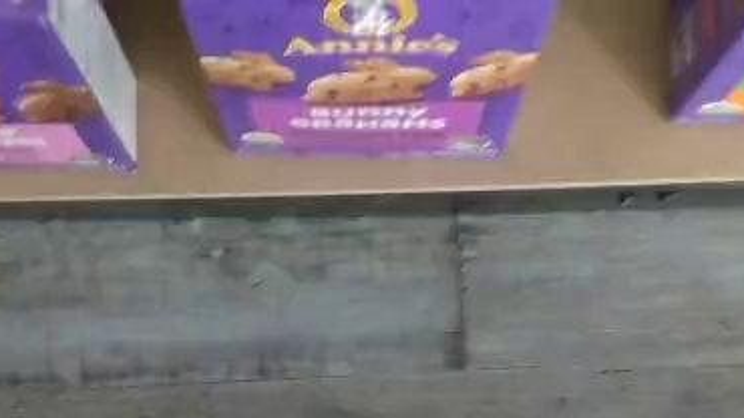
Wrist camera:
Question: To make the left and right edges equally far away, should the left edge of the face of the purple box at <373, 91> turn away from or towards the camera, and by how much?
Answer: 0 degrees

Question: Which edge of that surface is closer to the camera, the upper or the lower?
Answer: upper

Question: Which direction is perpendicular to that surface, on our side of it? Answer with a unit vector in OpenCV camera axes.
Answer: x=0.00, y=0.96, z=-0.27

